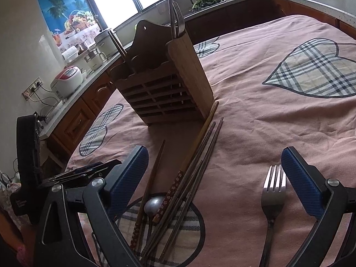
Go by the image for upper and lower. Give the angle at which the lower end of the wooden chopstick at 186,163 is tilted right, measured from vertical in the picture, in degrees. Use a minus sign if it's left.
-27
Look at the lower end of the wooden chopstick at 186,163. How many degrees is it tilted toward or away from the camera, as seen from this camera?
Toward the camera by 26°
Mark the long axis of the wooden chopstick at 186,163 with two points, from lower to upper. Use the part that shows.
154,223 and 218,101
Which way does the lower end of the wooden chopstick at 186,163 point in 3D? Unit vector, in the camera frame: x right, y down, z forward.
x=-0.46, y=0.74, z=-0.49
